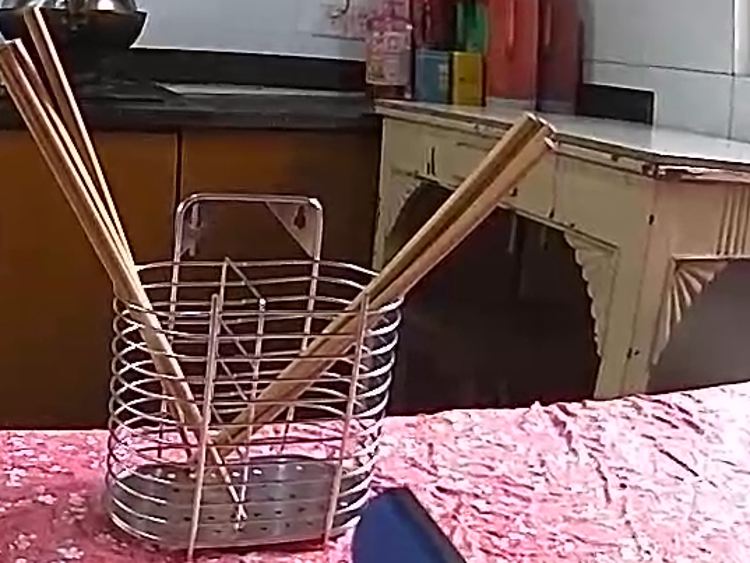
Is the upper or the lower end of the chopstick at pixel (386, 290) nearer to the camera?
upper
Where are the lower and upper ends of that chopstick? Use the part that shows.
(217, 450) and (544, 120)
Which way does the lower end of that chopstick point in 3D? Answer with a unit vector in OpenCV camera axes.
x=-0.70, y=0.69, z=0.19
